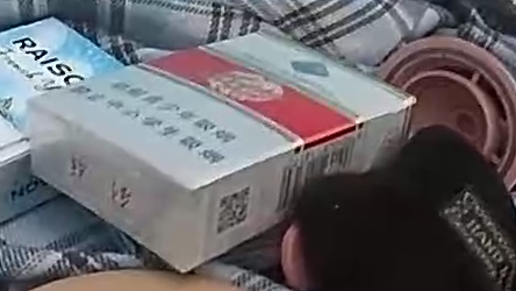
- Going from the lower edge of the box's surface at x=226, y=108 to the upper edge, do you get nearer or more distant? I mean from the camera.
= More distant
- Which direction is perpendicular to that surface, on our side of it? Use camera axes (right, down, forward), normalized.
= x=0.15, y=-0.86, z=-0.48
